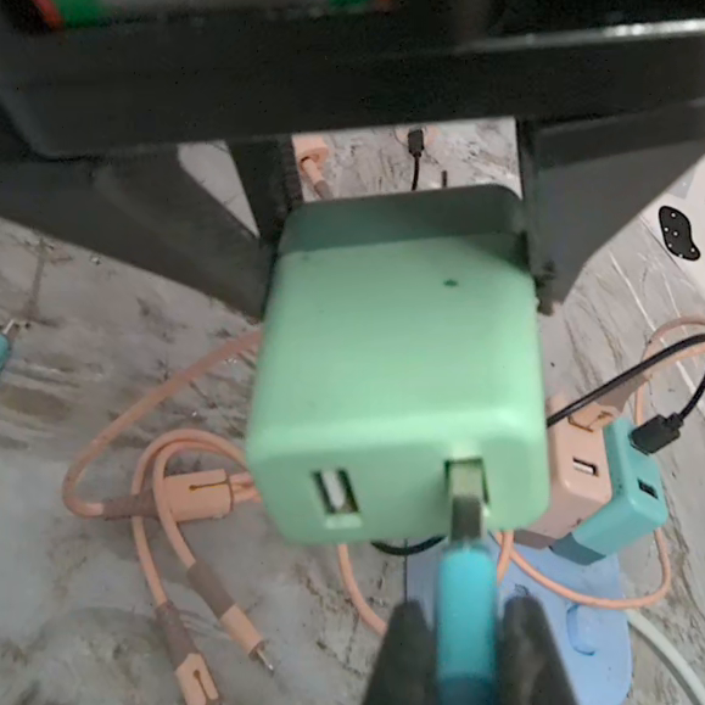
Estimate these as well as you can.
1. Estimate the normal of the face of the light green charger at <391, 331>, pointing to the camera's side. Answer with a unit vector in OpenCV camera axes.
(-0.19, -0.63, -0.75)
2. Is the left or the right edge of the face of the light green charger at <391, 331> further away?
left
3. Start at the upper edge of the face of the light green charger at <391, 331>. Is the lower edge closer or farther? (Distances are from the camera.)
closer
